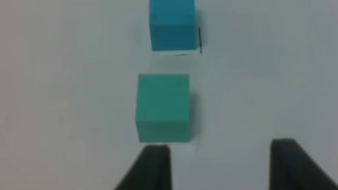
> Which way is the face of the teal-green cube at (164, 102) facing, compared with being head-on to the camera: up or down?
Up.
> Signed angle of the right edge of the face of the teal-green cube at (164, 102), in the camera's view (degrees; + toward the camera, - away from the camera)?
1
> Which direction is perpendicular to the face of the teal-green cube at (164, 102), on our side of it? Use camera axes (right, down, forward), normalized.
(-0.01, -0.48, -0.88)
